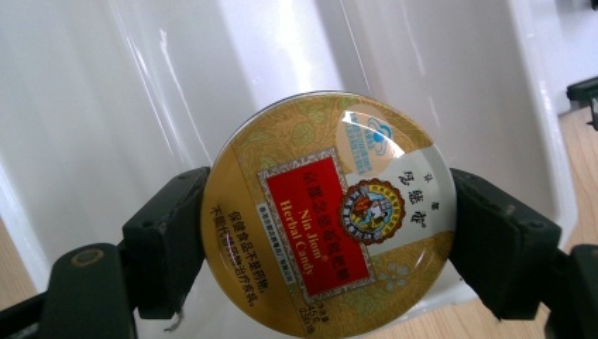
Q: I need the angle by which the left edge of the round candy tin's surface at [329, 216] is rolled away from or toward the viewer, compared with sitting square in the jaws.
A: 1 degree toward the viewer
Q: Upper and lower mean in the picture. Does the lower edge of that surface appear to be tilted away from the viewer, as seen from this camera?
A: yes
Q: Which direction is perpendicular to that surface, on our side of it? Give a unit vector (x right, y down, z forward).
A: (0.03, 0.16, -0.99)
